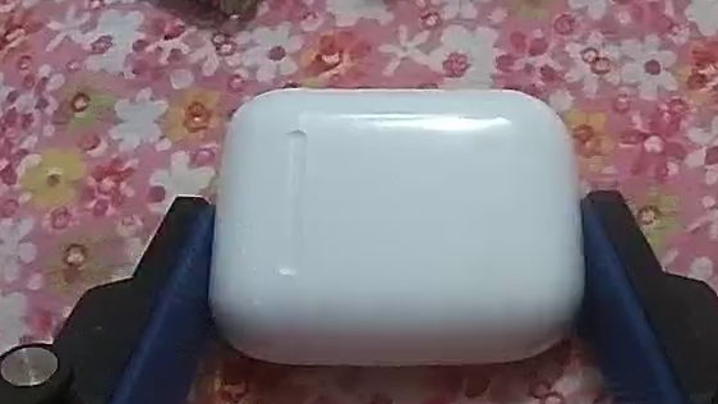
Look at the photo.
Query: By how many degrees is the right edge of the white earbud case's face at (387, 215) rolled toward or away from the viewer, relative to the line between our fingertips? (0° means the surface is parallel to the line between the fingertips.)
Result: Toward the viewer by 1 degree.
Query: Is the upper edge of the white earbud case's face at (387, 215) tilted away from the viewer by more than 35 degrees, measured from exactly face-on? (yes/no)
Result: No.
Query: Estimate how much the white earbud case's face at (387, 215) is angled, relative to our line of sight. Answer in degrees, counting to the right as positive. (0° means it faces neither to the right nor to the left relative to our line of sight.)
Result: -2
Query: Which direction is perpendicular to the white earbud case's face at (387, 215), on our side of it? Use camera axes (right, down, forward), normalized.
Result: (-0.06, -0.32, -0.94)
